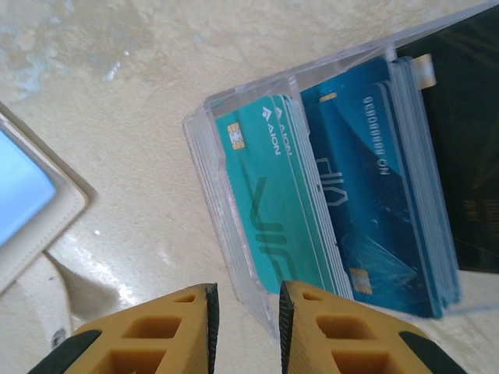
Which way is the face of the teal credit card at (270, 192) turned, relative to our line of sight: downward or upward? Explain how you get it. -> Normal (right, down, forward): x=-0.69, y=0.24, z=-0.69
Result: downward
